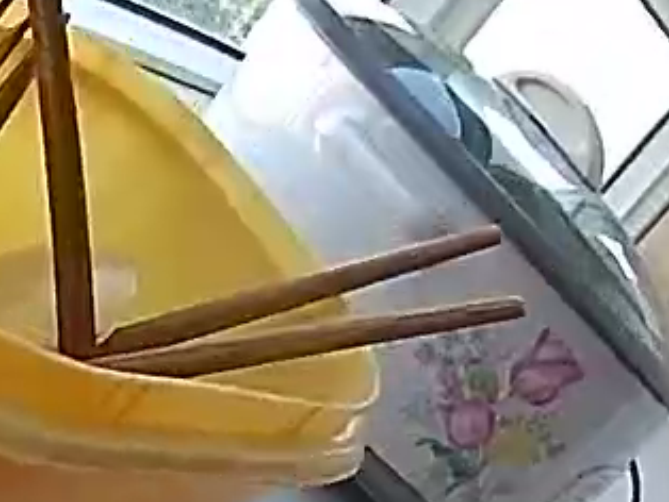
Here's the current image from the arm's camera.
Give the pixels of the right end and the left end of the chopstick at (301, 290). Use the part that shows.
(501, 233) and (97, 350)

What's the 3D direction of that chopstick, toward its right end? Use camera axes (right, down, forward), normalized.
(0.89, -0.27, 0.36)

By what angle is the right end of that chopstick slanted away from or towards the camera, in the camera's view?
away by 20°

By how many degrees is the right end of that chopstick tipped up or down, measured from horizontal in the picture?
up by 16°

